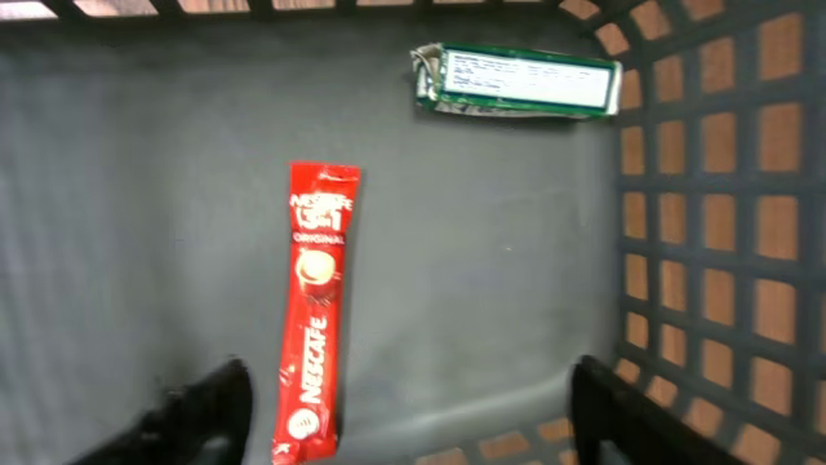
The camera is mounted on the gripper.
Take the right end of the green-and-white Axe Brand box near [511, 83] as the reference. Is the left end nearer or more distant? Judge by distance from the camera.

nearer

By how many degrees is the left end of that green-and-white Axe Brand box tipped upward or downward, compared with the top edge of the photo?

upward by 4 deg

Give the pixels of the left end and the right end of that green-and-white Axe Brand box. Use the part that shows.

[409, 76] and [621, 91]

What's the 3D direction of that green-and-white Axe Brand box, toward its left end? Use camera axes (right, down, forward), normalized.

x=-0.99, y=-0.01, z=-0.14

